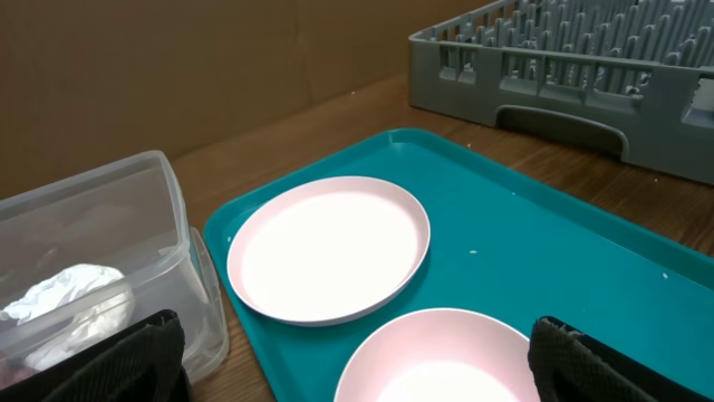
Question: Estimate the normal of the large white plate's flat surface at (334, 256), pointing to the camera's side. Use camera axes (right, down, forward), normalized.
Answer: [-0.15, -0.77, -0.62]

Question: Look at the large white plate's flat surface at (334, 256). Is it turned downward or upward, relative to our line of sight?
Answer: Upward

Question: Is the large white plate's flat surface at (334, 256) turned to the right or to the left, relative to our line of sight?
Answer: To the left

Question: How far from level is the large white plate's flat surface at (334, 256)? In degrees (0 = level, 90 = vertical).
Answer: 3°

